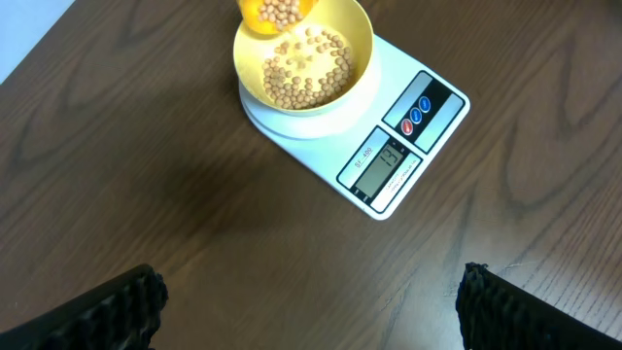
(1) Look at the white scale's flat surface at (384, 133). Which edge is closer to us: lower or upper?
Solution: The lower edge
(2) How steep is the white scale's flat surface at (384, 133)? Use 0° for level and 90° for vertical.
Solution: 5 degrees
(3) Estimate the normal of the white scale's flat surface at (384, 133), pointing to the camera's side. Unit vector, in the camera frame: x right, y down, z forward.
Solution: x=-0.05, y=-0.15, z=-0.99
